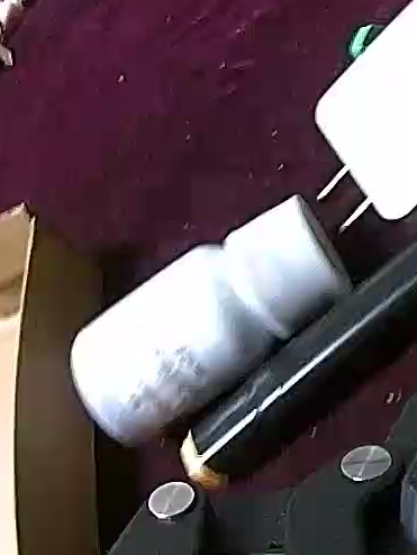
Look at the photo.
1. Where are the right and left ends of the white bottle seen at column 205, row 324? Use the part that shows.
column 327, row 237 and column 89, row 414
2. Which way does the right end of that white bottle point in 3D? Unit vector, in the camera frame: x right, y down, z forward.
[0.78, -0.54, -0.31]
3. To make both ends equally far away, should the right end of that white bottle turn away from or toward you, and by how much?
Turn it 21 degrees away from me
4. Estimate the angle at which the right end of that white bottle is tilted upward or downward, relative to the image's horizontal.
37 degrees upward
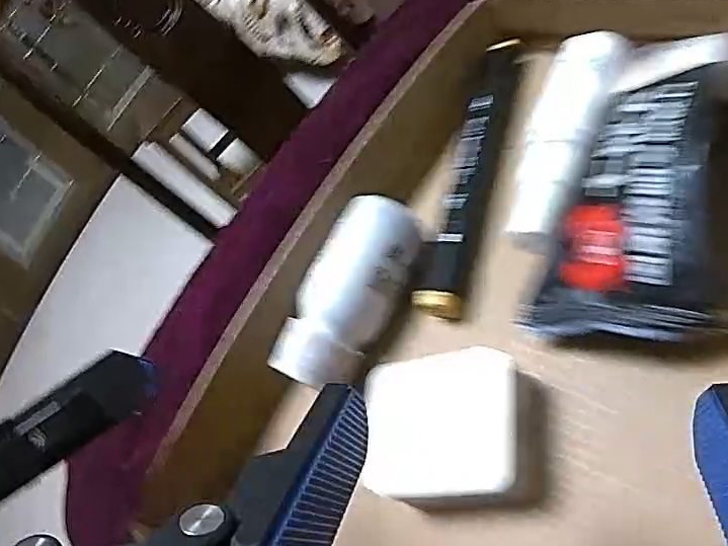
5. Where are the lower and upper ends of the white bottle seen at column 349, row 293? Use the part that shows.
column 302, row 386 and column 398, row 201
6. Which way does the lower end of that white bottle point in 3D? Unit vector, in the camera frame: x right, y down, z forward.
[-0.47, 0.88, -0.10]
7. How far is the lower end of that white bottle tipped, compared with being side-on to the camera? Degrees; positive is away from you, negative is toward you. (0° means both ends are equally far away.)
-4
